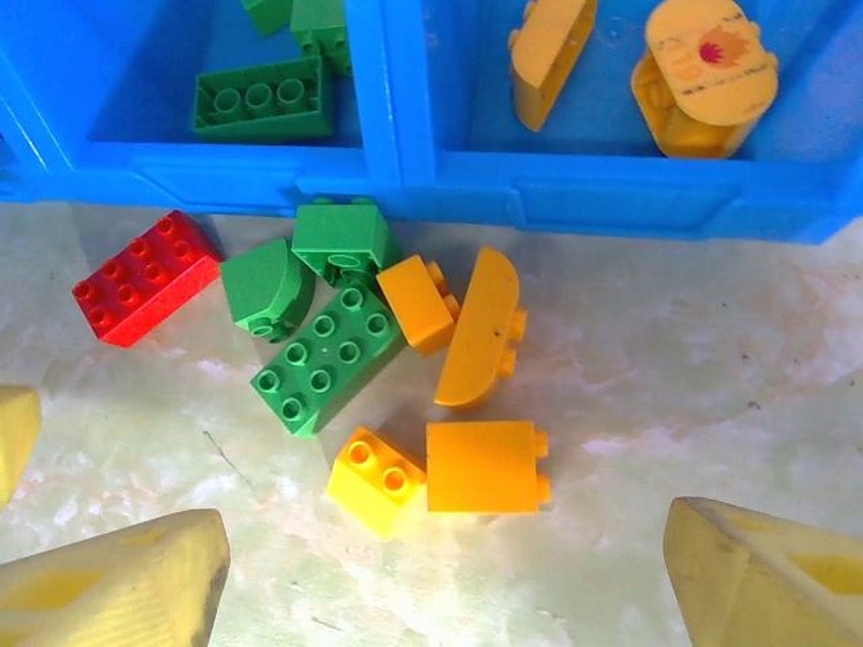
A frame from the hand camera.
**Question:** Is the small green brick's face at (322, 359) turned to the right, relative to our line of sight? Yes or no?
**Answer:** No.

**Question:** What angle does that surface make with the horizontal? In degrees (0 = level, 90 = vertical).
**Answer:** 1 deg.

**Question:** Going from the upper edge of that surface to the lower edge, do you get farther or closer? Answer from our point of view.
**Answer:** Closer.

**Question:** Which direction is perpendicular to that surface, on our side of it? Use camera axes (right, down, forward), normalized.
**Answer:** (-0.18, -0.22, -0.96)

